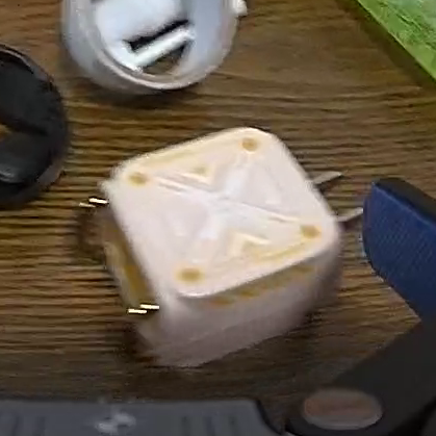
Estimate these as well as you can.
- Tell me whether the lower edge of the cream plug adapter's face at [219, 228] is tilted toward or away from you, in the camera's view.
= toward
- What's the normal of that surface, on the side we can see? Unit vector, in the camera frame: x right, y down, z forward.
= x=0.08, y=-0.59, z=-0.80
